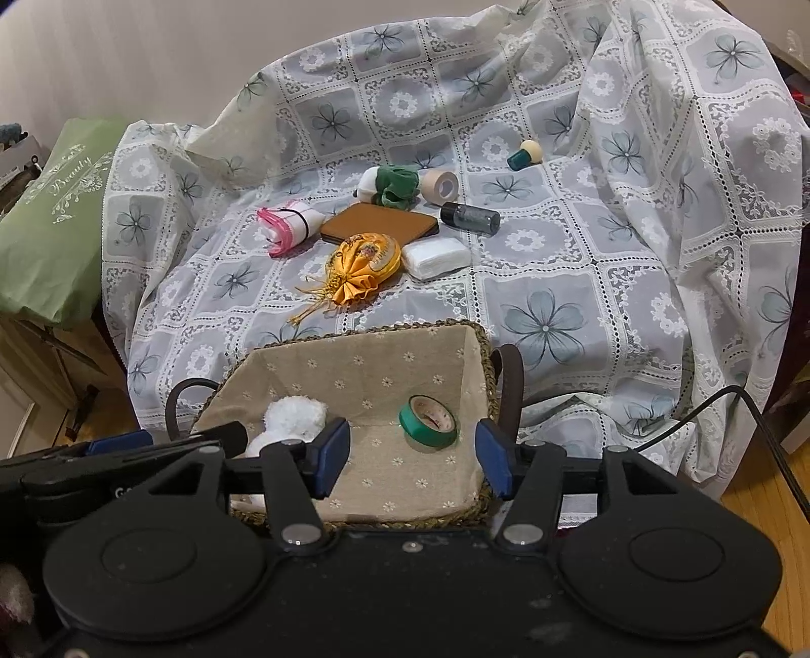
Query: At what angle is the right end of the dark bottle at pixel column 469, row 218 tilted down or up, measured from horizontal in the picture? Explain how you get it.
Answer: Ends: right column 499, row 225; left column 440, row 211
Result: 14 degrees down.
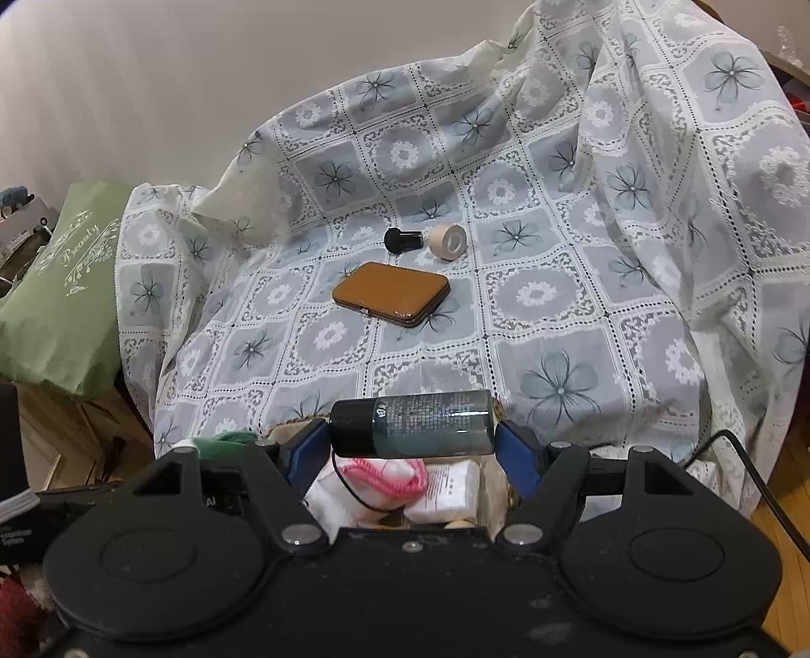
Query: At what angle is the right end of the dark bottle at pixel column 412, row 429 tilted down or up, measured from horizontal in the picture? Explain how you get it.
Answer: Ends: right column 494, row 421; left column 330, row 434
Result: 5 degrees up.
